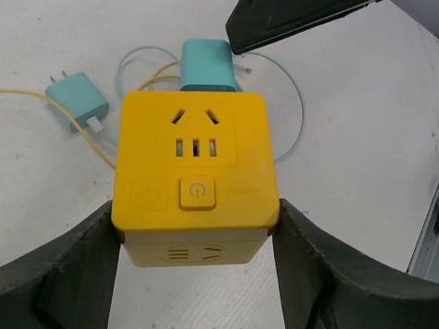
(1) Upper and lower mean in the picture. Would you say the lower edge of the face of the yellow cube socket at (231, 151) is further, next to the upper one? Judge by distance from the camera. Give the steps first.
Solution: Normal (right, down, forward): (0.10, -0.40, -0.91)
Result: No
